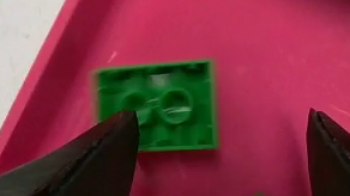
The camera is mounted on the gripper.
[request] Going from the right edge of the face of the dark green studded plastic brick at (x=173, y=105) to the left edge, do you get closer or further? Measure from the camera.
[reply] Further
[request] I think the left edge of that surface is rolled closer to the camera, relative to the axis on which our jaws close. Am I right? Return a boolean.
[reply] False
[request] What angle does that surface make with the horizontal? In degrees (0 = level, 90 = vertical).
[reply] 9 deg
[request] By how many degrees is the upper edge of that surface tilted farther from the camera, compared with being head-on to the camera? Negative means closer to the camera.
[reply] 3
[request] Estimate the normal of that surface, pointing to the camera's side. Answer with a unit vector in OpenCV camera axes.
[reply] [-0.29, -0.06, -0.96]
